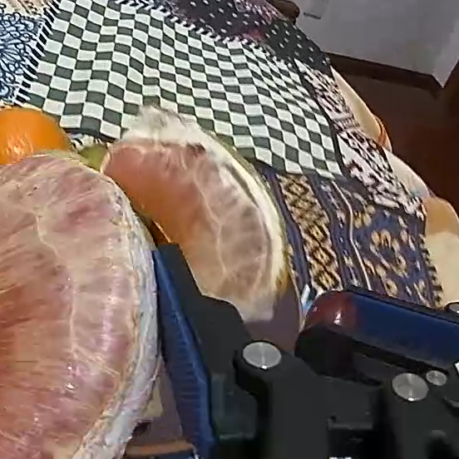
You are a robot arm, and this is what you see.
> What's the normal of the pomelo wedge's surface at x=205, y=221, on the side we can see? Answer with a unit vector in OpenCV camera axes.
(-0.29, -0.18, -0.94)
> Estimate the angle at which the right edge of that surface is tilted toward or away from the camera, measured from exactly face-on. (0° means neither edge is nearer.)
toward by 20°
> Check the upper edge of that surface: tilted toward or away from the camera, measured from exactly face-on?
away
